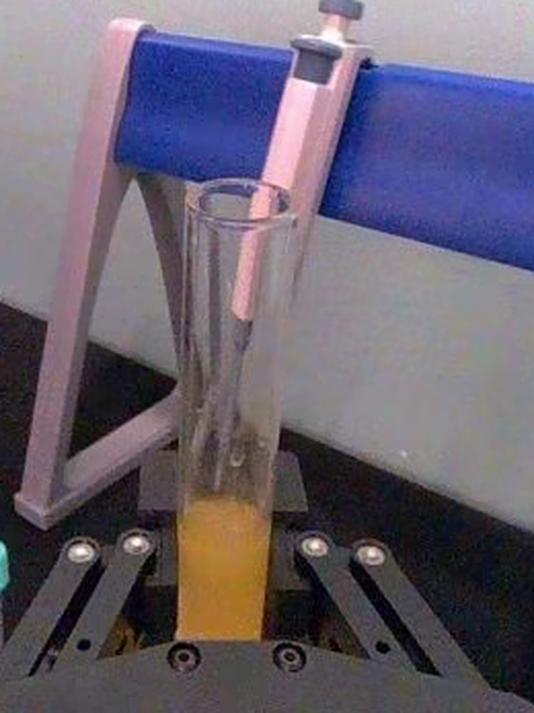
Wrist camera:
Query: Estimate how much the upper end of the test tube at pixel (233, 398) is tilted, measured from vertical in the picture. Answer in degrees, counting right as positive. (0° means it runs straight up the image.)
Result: 4
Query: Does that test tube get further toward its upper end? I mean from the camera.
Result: No.
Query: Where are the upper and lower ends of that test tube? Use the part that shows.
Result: (249, 179) and (214, 641)
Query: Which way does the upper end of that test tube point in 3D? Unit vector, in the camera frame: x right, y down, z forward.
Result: [0.09, -0.86, -0.50]
